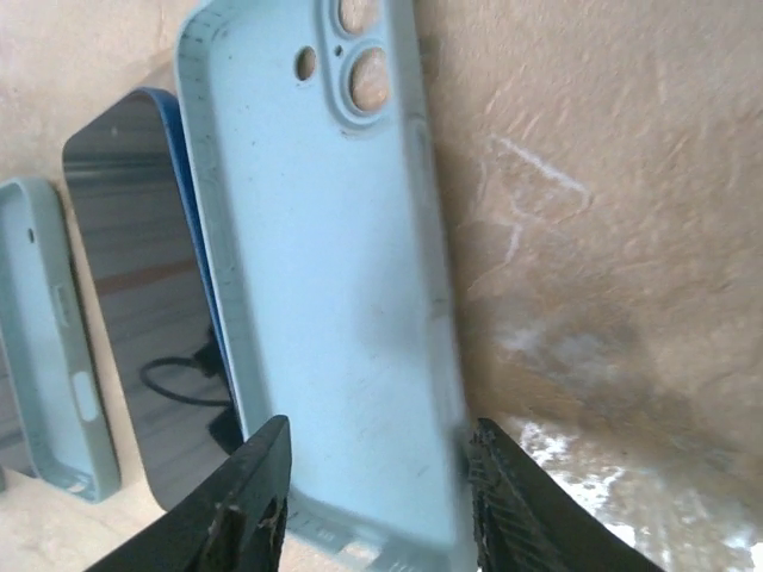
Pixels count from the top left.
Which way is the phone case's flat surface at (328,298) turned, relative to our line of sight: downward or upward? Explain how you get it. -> Normal (right, down, forward): x=-0.56, y=0.15, z=-0.82
Result: downward
